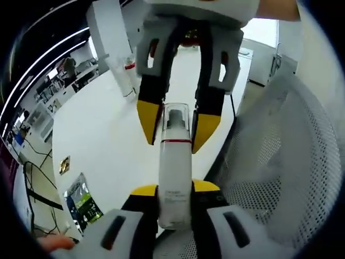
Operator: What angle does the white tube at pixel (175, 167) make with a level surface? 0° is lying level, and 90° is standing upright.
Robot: 15°.
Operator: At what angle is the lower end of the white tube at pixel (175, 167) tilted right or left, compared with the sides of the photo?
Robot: Left by 2°.
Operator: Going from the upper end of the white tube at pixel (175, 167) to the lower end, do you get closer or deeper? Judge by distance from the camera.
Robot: Closer.
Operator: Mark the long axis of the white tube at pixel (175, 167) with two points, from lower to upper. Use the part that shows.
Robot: (173, 229) and (177, 103)
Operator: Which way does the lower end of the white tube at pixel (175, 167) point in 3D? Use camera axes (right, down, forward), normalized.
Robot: (-0.04, 0.90, -0.43)
